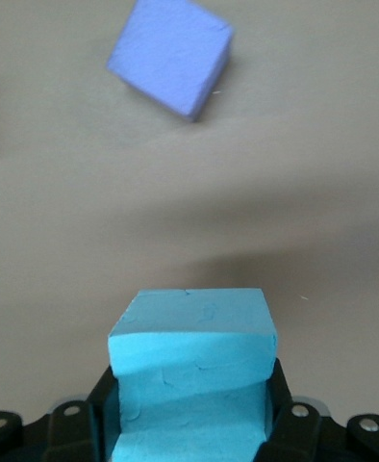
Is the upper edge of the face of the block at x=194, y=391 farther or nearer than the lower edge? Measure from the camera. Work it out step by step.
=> Normal (right, down, forward): [-0.04, 0.11, -0.99]
Result: Nearer.
